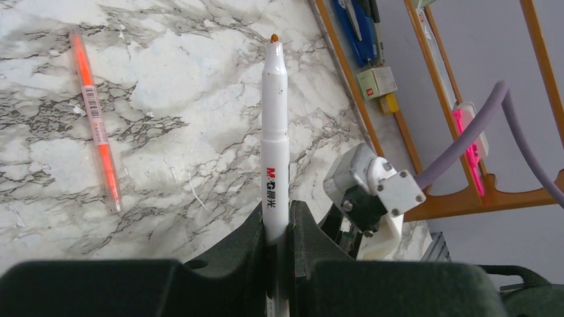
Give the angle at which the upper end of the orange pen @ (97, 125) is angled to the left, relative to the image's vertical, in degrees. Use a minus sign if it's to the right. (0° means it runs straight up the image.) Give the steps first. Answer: Ends: upper (72, 25); lower (119, 212)
Result: 14
